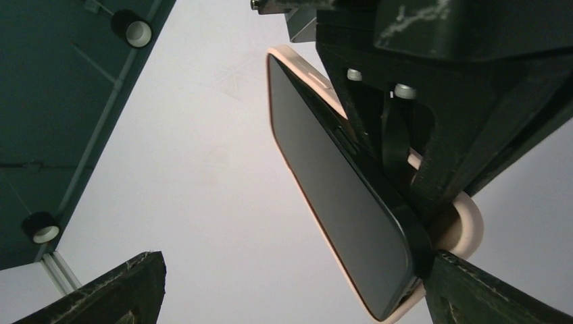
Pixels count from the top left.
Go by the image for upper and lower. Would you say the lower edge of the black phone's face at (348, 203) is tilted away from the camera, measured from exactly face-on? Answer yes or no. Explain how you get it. Normal (right, down, forward): x=-0.91, y=0.29, z=-0.29
Result: Yes
